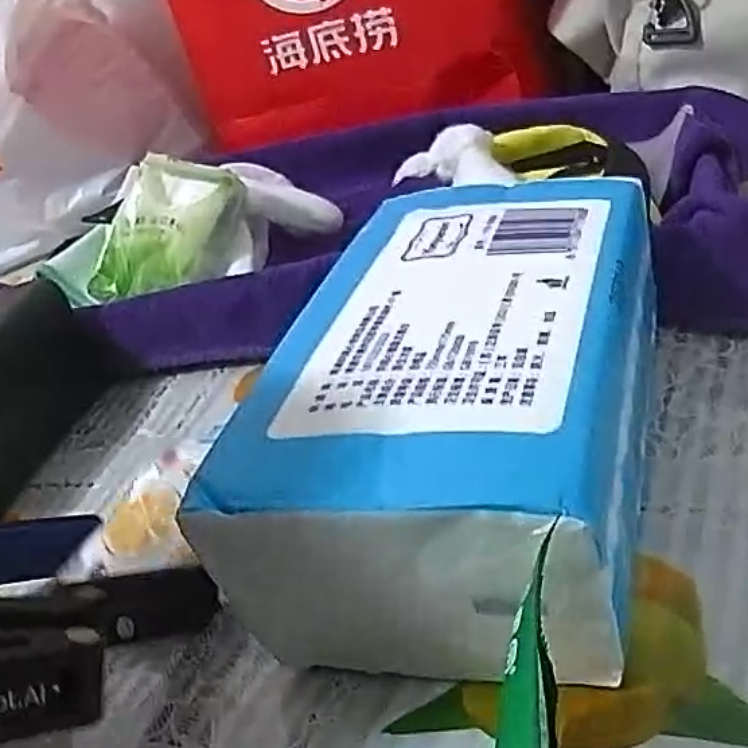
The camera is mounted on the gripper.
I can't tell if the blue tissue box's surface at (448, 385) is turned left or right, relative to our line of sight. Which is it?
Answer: Left.
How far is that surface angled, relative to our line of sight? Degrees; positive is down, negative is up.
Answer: -55
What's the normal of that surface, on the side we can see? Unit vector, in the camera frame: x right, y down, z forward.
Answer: x=-0.26, y=-0.81, z=-0.53
